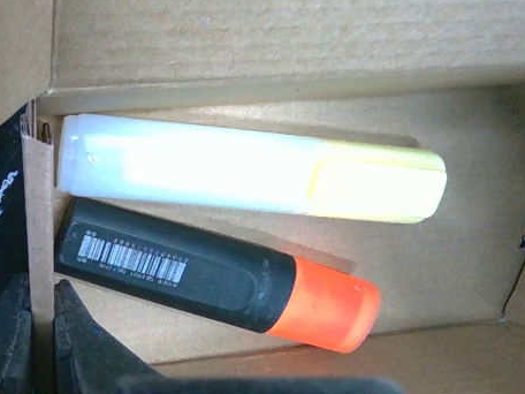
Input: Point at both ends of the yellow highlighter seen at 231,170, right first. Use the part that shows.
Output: 444,189 and 59,155
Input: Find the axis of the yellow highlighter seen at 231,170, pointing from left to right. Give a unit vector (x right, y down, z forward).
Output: x=0.89, y=0.09, z=0.46
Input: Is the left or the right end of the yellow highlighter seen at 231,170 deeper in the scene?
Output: the right end
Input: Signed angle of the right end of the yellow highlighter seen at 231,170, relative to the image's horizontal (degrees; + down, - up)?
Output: 5
